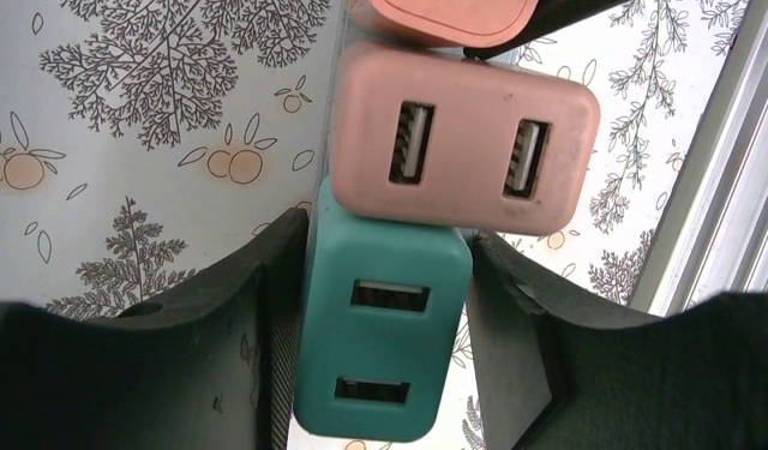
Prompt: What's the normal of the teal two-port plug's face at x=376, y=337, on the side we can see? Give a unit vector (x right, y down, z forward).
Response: [0.10, 0.38, -0.92]

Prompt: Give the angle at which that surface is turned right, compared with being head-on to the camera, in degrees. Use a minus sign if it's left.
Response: 6

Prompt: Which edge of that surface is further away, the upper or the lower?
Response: the lower edge

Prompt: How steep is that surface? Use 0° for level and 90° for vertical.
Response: 13 deg

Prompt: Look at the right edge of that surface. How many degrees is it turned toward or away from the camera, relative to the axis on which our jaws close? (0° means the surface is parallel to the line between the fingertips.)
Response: away from the camera by 7 deg

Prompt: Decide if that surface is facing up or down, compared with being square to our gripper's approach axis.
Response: up

